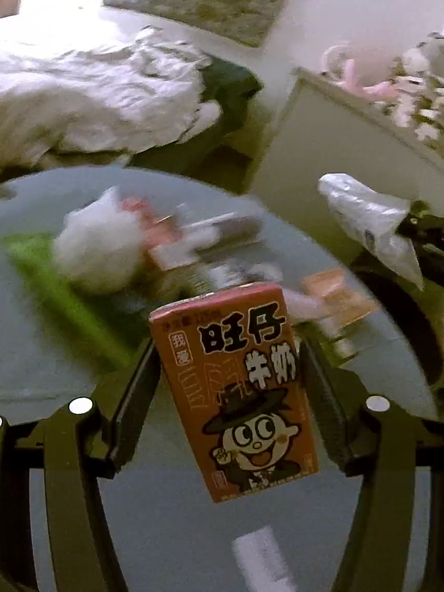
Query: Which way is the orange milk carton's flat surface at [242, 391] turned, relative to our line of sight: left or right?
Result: right
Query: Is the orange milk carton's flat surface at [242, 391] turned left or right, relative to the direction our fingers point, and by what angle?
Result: right by 8°
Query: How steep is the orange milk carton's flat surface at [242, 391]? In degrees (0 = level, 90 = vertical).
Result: 42°
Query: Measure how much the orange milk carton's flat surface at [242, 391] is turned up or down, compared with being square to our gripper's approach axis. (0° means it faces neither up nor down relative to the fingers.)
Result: up by 22°
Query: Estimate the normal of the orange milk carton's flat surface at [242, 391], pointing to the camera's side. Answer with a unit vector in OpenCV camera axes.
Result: [0.11, -0.02, -0.99]
